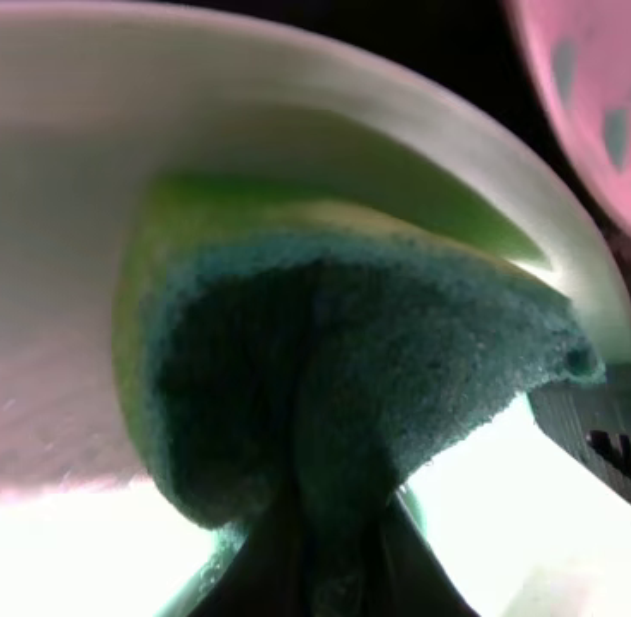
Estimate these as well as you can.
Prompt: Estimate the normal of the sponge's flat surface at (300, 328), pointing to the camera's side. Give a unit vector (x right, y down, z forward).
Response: x=0.02, y=0.34, z=-0.94

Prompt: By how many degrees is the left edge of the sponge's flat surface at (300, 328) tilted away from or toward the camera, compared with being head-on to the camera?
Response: 0 deg

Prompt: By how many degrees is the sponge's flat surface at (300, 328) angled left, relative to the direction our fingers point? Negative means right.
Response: -3

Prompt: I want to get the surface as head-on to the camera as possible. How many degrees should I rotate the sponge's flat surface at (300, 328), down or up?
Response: turn it 22 deg up

